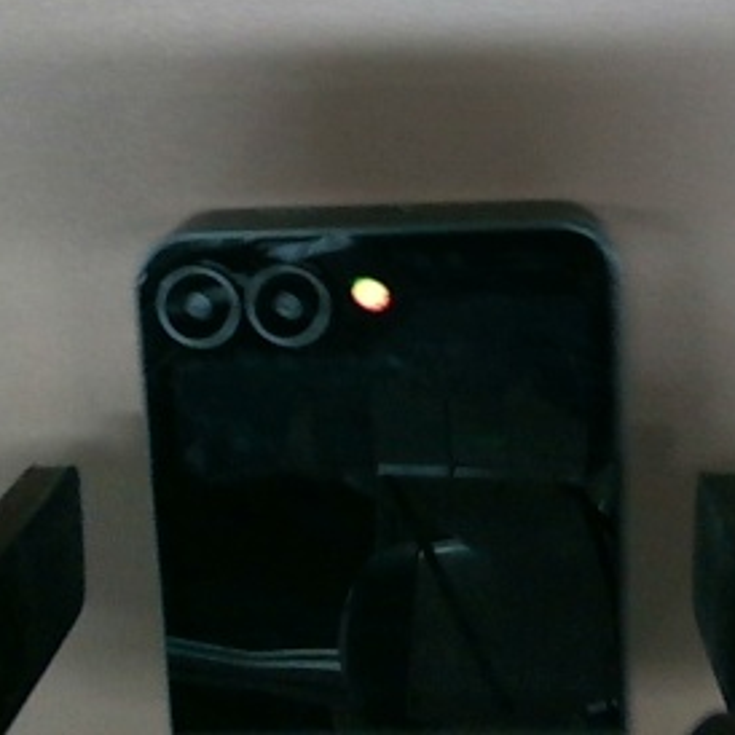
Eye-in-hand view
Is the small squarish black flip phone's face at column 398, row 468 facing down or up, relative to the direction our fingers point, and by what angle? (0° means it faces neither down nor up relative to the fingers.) 1° down.
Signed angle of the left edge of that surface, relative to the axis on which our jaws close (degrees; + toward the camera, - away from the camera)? -3
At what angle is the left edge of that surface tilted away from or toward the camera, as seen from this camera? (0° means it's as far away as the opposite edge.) 6° away.
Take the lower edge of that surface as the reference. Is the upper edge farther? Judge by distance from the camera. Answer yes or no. No.
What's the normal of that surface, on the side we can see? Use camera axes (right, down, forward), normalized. x=-0.13, y=0.35, z=-0.93
